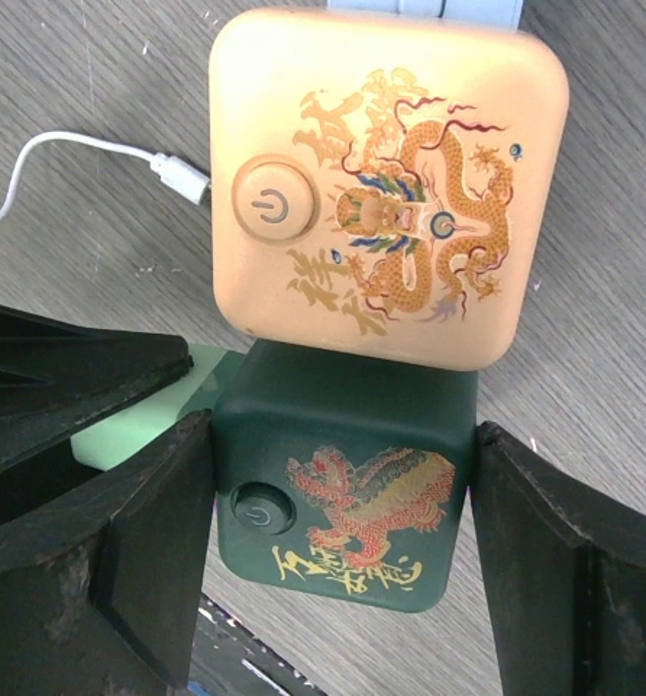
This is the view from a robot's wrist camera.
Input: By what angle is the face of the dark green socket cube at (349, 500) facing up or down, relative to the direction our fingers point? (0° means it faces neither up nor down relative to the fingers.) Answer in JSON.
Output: {"direction": "up", "degrees": 22}
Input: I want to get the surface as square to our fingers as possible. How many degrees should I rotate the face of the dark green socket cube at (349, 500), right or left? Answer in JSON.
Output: {"turn": "right", "degrees": 13}
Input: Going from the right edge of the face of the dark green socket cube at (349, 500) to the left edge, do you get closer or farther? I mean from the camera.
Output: farther
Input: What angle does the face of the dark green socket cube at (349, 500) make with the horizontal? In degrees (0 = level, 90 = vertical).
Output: 1 degree
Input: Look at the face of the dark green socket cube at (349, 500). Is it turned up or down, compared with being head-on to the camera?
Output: down
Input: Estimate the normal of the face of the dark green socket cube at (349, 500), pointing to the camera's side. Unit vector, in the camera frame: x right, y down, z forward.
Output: [-0.25, 0.45, -0.86]
